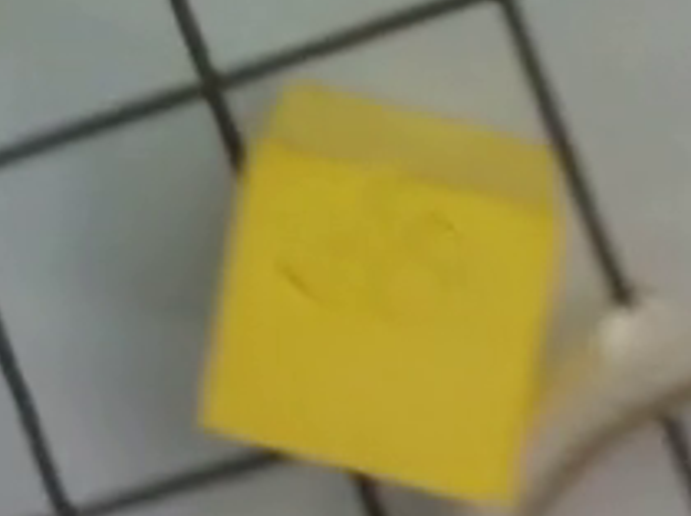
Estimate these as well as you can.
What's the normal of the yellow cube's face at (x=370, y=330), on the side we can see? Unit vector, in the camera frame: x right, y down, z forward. x=-0.10, y=0.23, z=-0.97
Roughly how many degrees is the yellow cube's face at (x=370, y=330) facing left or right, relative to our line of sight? Left by 5°.
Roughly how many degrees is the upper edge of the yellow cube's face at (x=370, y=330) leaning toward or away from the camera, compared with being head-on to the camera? Toward the camera by 15°.
